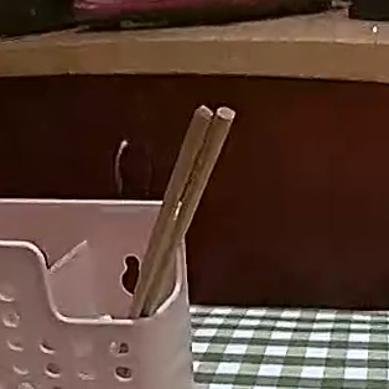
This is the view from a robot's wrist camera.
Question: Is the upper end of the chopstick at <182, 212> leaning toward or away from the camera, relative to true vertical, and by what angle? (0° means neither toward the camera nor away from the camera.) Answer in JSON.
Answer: {"direction": "toward", "degrees": 31}

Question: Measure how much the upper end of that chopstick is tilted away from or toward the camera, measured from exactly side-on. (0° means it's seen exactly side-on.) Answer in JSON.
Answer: {"direction": "toward", "degrees": 47}

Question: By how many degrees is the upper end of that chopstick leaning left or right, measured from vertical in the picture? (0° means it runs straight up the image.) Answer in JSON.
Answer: {"direction": "right", "degrees": 24}

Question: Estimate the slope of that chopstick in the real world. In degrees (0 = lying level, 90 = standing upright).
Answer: 54 degrees.

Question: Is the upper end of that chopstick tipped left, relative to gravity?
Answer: No.

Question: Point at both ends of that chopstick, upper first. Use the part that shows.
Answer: <229, 107> and <136, 317>

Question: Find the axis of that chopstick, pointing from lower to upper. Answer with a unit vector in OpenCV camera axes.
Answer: (0.29, -0.66, -0.69)

